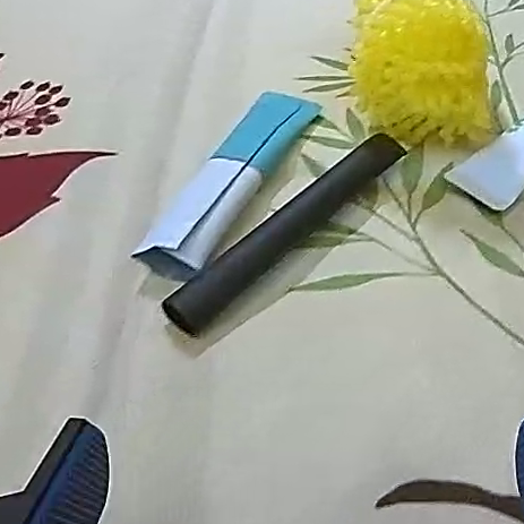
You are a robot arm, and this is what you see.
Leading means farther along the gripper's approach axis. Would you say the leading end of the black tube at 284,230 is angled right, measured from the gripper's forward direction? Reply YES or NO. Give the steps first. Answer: Ends: right 396,138; left 172,323
Axis, left to right (right, down, forward): (0.67, -0.56, 0.49)
Fingers: (0.06, -0.28, 0.96)
Result: YES
